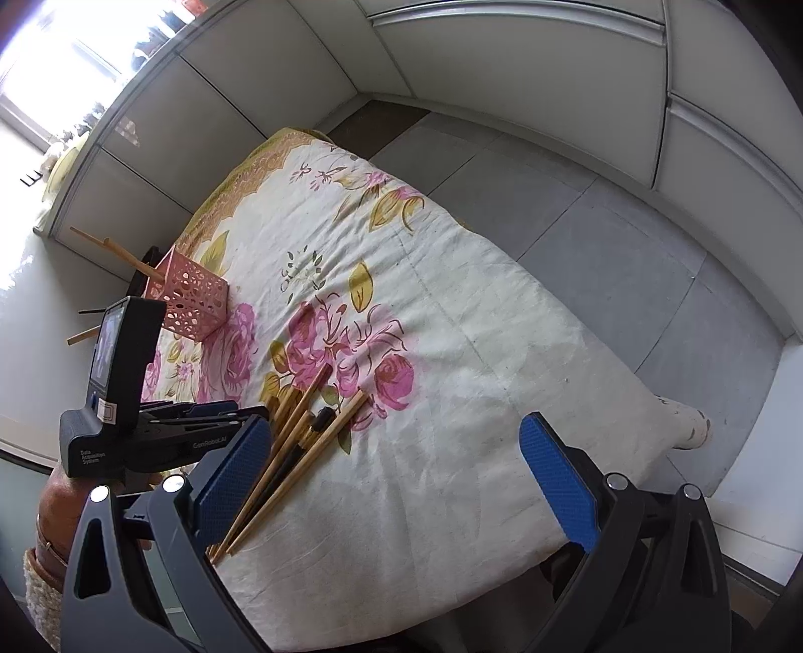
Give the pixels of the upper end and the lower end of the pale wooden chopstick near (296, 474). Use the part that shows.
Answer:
(364, 392) and (228, 552)
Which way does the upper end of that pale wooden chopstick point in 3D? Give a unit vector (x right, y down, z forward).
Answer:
[0.63, -0.77, 0.01]
